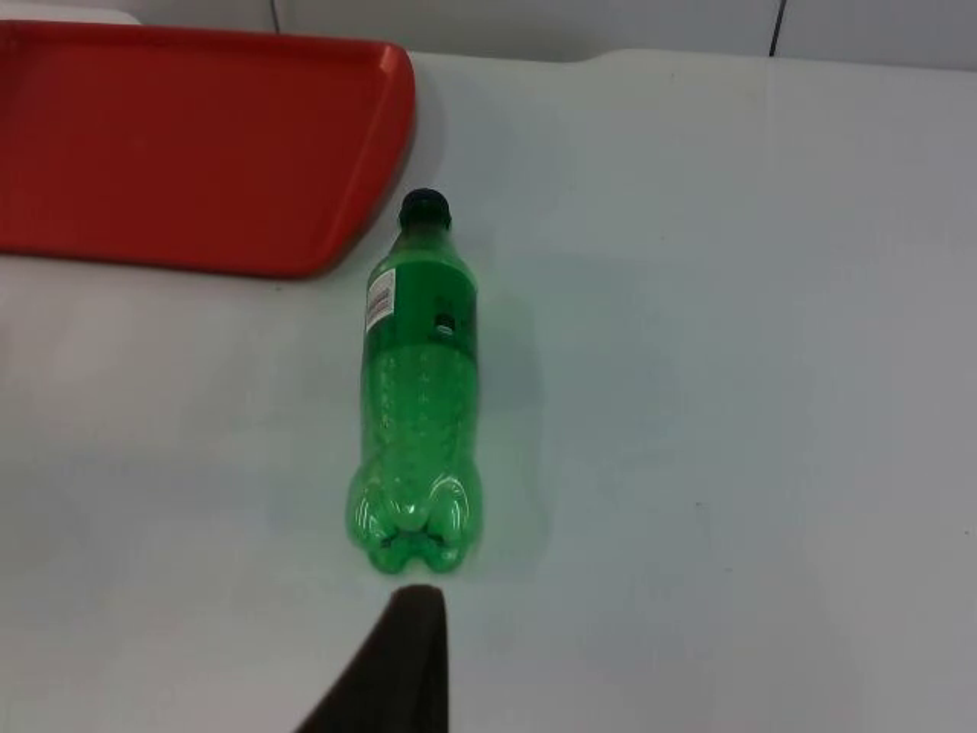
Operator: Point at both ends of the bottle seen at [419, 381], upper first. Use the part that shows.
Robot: [419, 189] and [418, 571]
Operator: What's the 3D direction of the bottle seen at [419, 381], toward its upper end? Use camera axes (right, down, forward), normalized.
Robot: x=-0.04, y=-0.79, z=0.61
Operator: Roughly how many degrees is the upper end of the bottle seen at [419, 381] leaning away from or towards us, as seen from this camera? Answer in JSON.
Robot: {"direction": "away", "degrees": 38}
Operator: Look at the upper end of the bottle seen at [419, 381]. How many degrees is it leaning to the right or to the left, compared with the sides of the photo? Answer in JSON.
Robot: {"direction": "none", "degrees": 0}
